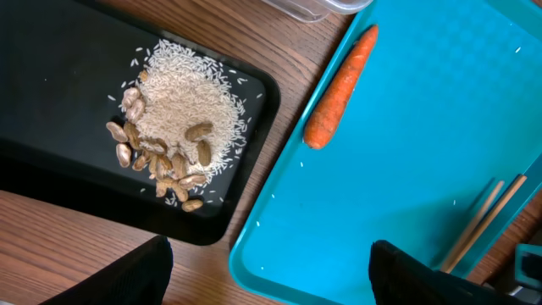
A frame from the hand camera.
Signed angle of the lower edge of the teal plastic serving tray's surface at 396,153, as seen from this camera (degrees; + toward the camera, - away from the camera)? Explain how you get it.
Normal (right, down, forward): x=0.08, y=0.32, z=-0.94
Result: -21

